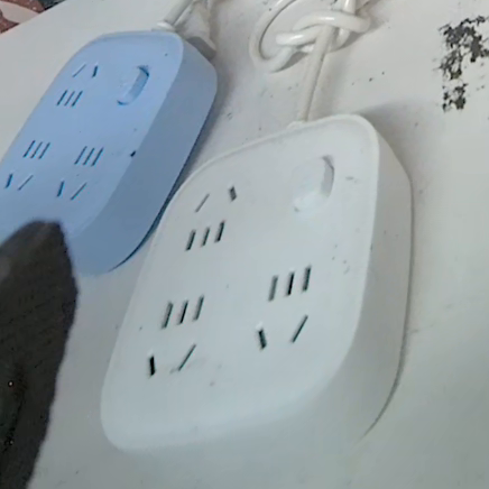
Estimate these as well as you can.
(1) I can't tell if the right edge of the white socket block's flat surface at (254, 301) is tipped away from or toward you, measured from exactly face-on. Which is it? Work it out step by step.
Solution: Normal (right, down, forward): [-0.57, -0.51, -0.65]
Result: toward
